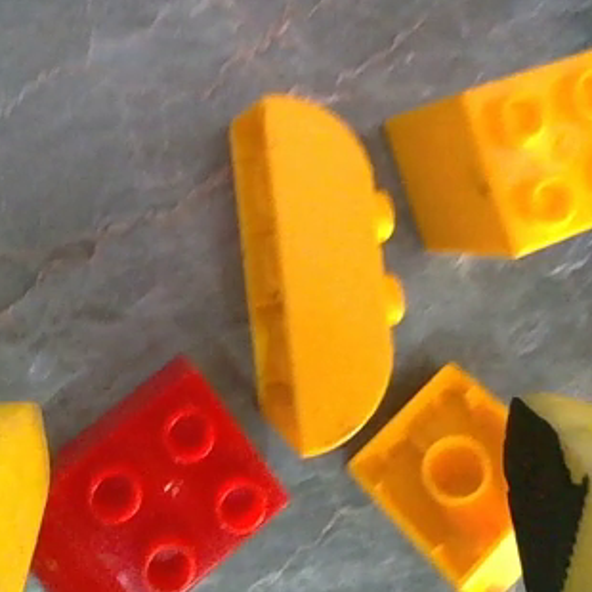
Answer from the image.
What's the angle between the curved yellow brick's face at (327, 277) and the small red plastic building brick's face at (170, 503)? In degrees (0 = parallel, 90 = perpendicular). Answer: 7°
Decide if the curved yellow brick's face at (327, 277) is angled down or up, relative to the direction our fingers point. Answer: up
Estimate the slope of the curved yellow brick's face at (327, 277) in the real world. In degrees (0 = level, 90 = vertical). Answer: 1°
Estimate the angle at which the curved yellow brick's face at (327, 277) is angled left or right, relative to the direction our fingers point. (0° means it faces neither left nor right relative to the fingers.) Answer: right by 18°
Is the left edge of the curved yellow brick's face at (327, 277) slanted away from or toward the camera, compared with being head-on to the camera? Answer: toward the camera
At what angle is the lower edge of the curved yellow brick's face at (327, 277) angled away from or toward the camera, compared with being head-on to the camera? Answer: away from the camera by 3°
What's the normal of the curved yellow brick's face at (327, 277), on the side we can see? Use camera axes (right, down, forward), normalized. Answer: (0.29, 0.07, -0.95)
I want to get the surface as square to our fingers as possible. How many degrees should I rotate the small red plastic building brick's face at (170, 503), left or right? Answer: turn it left by 14°
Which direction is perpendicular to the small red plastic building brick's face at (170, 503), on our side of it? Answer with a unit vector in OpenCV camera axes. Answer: (0.21, -0.02, -0.98)
